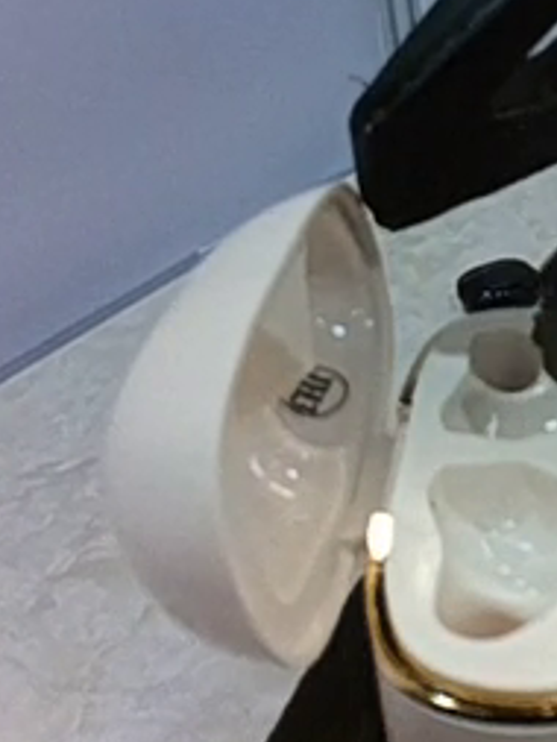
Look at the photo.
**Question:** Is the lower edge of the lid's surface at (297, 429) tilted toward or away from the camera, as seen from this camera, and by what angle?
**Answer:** Toward the camera by 1 degree

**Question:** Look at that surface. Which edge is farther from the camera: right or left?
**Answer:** The right edge

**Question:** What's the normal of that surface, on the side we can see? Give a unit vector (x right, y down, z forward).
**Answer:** (0.79, -0.04, -0.61)

